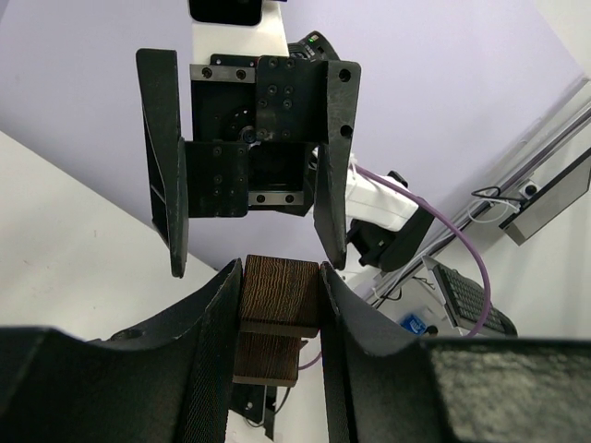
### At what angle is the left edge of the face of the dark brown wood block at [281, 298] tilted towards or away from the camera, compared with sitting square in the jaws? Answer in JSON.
{"direction": "towards", "degrees": 8}

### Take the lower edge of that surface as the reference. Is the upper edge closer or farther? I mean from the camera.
farther

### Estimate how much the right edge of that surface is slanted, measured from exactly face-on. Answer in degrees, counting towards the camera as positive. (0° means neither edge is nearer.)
-7

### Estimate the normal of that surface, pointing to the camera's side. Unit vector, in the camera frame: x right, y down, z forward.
[0.14, -0.68, -0.72]

